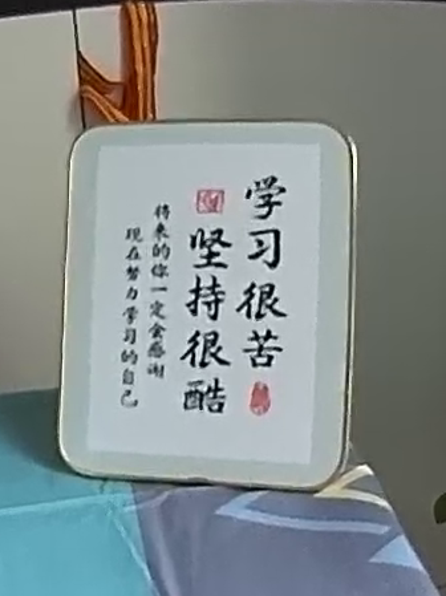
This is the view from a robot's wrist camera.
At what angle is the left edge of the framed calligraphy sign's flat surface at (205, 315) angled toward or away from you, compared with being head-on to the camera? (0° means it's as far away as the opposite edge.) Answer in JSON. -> {"direction": "away", "degrees": 10}
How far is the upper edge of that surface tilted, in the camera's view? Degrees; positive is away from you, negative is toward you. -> 4
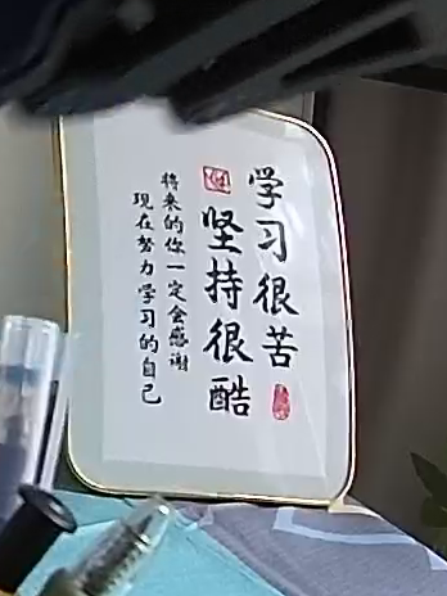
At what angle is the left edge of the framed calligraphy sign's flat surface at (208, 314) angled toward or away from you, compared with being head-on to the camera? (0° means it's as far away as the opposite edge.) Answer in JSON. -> {"direction": "toward", "degrees": 30}
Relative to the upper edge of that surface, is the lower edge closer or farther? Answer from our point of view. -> closer
